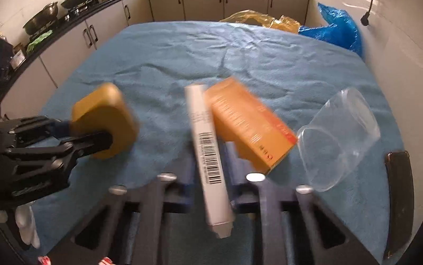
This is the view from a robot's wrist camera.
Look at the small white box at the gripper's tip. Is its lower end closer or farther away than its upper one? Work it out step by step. Ends: lower (226, 237); upper (194, 84)
Axis, upper to lower (right, down, forward): (0.19, 0.83, -0.52)
Result: closer
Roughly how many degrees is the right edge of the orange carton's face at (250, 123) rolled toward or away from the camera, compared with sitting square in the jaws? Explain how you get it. Normal (right, down, forward): (-0.03, -0.53, -0.85)
Line between the fingertips: (1.00, 0.00, 0.02)
Result: toward by 3 degrees
